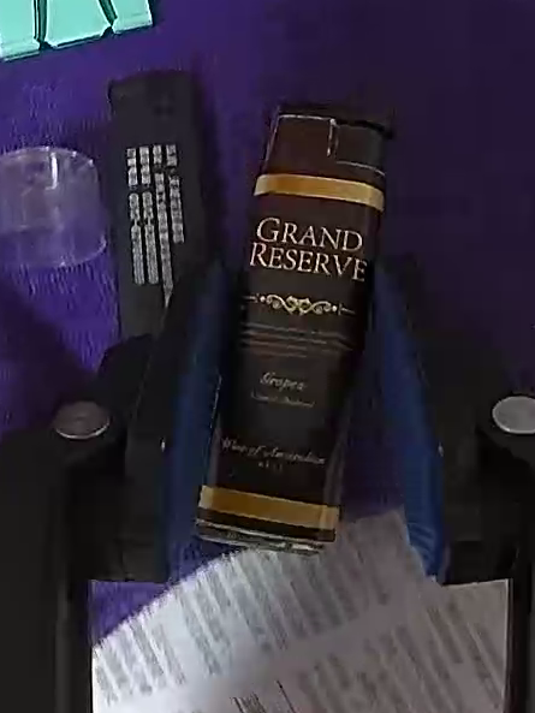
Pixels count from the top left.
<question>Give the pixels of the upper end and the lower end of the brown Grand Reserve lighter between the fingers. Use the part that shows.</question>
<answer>(325,109) and (261,548)</answer>
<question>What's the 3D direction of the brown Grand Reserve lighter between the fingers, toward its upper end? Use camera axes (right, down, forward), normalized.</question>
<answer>x=0.15, y=-0.98, z=0.09</answer>
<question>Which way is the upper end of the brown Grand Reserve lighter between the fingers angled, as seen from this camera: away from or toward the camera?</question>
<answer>Away from the camera</answer>
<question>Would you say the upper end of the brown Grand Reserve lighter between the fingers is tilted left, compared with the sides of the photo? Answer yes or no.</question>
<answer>No</answer>
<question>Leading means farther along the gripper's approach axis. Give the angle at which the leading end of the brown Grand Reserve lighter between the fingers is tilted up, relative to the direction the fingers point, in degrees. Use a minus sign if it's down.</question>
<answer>48</answer>
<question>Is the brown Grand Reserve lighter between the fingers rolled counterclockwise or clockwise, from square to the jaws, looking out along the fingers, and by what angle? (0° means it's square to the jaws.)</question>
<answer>11° clockwise</answer>
